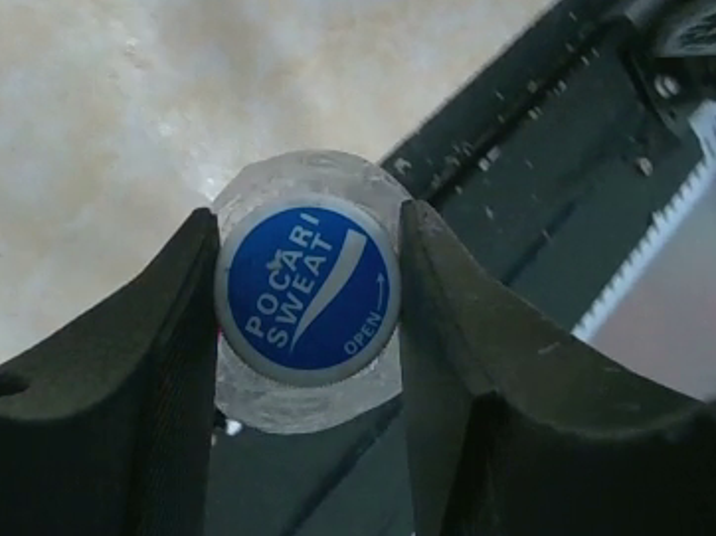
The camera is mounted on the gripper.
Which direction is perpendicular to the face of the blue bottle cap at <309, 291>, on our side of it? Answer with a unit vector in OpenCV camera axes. x=0.08, y=0.01, z=-1.00
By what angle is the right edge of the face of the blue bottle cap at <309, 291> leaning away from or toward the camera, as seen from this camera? Away from the camera by 1°
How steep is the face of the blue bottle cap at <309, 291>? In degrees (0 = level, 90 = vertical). 32°
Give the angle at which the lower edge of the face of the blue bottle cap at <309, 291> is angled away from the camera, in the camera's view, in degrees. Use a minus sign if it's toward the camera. 2
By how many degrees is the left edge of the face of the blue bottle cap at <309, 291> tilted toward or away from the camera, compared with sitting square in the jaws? Toward the camera by 1°
